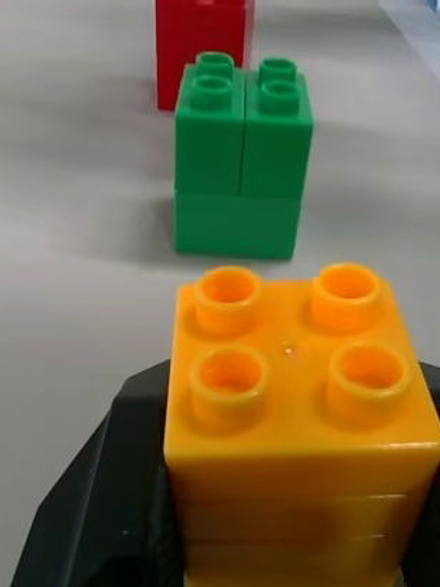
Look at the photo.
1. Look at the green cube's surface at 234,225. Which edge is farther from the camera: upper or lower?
lower
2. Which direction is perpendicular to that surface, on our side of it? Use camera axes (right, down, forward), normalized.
(-0.01, 0.61, -0.79)
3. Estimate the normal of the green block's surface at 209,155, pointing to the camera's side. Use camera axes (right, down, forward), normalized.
(-0.01, 0.57, -0.82)
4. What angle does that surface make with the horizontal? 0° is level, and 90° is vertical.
85°
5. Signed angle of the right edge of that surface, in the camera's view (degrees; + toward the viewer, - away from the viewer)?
1
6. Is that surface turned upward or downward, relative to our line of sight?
down
